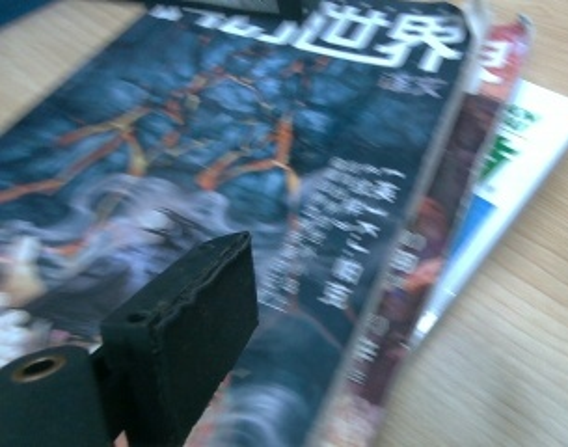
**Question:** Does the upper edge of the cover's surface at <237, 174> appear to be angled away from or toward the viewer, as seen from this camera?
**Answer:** away

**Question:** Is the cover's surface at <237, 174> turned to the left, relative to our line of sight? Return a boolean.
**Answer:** true

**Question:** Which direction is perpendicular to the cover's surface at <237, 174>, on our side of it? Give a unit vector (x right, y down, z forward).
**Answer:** [-0.27, -0.51, -0.82]

